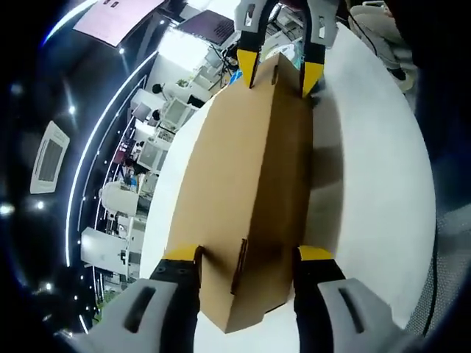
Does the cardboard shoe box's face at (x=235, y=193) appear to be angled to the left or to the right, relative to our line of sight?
left
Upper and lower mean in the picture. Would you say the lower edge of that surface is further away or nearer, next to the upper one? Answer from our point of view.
nearer
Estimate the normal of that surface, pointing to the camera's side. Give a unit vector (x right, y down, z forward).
[-0.70, -0.36, -0.61]
